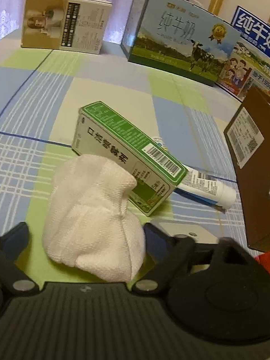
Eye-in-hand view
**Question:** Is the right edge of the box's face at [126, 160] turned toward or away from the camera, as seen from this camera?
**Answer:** Toward the camera.

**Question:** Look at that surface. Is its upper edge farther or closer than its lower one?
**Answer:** Closer.

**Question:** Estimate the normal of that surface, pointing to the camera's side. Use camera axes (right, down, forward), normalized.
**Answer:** x=-0.54, y=0.48, z=-0.69

